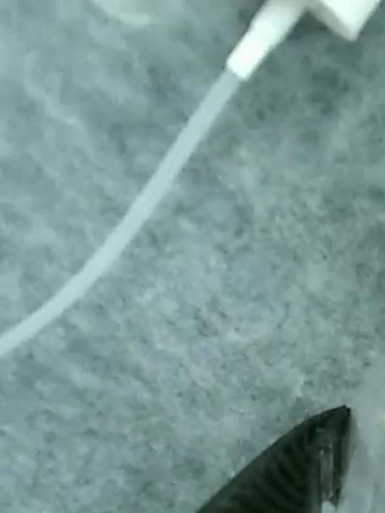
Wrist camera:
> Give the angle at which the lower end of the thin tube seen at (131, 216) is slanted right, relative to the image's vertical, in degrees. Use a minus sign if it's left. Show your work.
Ends: lower (16, 366); upper (239, 79)
Result: -38
